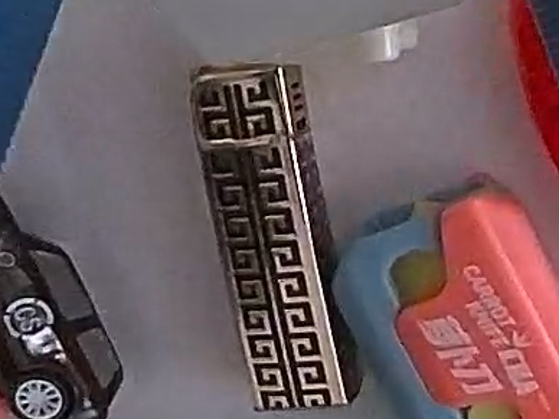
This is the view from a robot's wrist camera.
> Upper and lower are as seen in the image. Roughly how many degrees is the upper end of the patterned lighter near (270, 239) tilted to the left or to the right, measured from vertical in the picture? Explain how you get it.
Ends: upper (239, 64); lower (306, 411)
Result: left by 11 degrees
